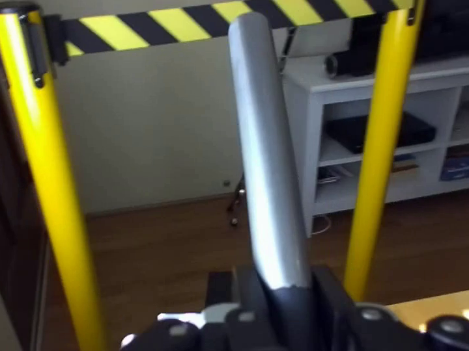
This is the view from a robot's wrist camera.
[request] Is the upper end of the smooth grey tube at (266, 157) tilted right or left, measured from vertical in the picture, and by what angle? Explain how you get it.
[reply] Ends: upper (247, 13); lower (285, 289)
Result: Left by 8°.
